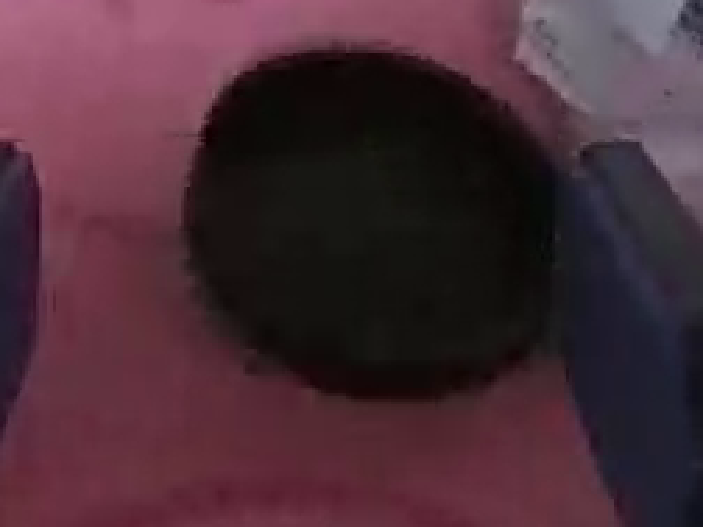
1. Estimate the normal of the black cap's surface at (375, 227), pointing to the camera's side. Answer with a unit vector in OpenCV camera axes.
[0.00, -0.56, -0.83]
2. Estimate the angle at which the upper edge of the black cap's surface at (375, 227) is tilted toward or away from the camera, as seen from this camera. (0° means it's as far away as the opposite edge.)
Away by 35°
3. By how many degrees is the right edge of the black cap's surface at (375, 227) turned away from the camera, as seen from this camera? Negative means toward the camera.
0
